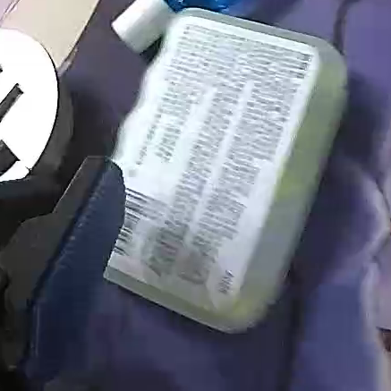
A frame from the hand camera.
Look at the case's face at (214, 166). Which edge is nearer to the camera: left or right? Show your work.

Normal (right, down, forward): (-0.33, -0.14, -0.93)
Result: The right edge.

